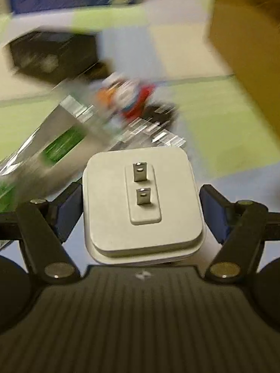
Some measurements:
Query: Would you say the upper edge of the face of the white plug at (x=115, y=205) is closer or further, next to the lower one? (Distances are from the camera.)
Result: further
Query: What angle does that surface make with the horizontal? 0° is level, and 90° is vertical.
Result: 3°
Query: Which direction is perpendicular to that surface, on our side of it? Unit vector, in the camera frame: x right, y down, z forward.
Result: x=0.00, y=-0.45, z=-0.89
